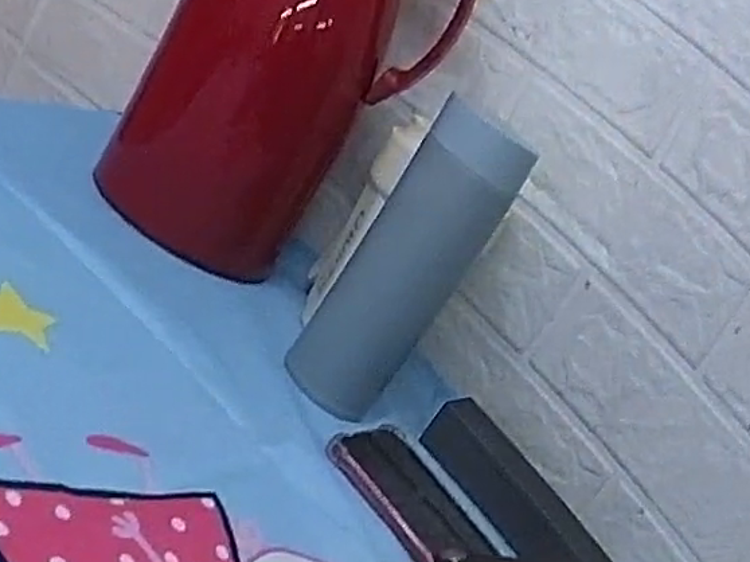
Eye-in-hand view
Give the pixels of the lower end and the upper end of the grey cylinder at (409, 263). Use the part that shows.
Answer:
(315, 402) and (495, 121)
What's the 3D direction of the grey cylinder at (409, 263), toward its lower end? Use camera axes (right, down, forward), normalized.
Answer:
x=-0.55, y=0.78, z=0.28
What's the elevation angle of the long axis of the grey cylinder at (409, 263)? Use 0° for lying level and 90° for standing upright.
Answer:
88°
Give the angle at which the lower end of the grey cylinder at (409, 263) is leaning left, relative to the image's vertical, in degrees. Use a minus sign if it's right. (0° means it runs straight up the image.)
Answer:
33
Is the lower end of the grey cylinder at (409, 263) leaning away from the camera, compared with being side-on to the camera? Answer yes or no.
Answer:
yes
